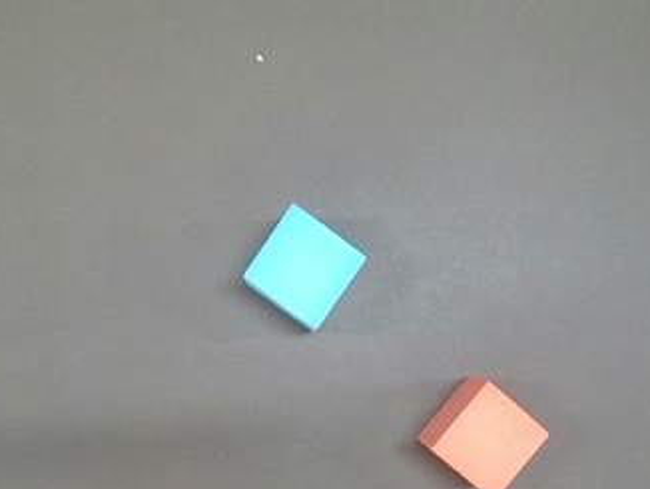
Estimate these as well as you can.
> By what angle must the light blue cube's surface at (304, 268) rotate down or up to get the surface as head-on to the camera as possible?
turn it down by 5°
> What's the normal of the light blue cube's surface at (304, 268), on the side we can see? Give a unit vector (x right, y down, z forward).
[0.03, -0.11, -0.99]
